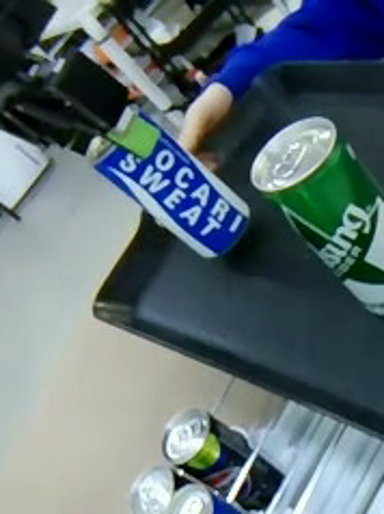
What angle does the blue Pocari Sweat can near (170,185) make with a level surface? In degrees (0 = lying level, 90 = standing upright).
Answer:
84°
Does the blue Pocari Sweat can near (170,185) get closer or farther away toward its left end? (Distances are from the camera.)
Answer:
closer
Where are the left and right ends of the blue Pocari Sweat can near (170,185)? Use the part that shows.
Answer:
(105,130) and (236,242)
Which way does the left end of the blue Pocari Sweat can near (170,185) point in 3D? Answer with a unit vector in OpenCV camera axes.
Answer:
[-0.64, -0.50, -0.59]
